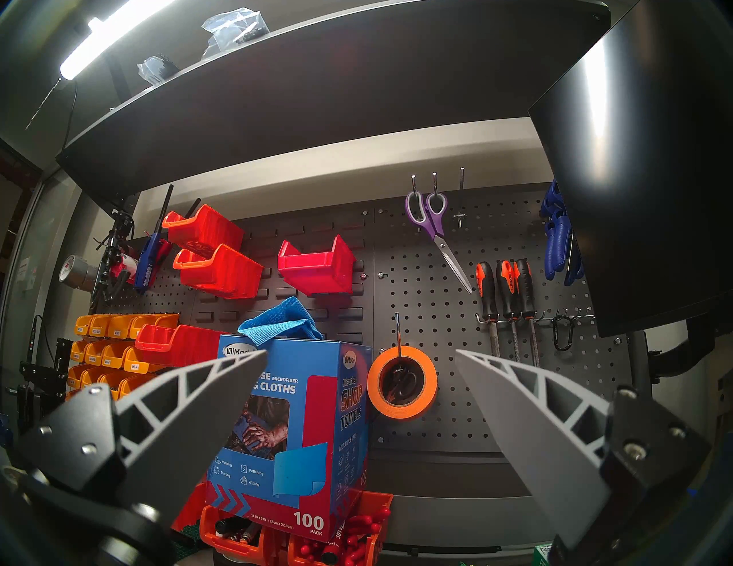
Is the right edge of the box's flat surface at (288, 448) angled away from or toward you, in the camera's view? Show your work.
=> Normal (right, down, forward): (-0.22, -0.25, -0.94)
Result: Toward
